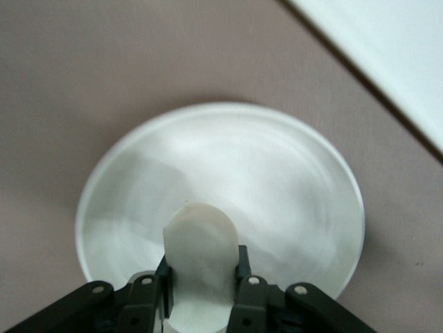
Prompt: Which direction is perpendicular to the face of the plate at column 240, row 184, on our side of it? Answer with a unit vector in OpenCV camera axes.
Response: x=0.04, y=0.28, z=-0.96

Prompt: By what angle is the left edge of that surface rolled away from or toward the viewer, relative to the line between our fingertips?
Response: 3° toward the viewer

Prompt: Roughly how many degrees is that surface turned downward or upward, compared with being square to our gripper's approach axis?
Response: 12° downward

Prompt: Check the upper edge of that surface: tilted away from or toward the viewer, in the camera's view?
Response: toward the viewer

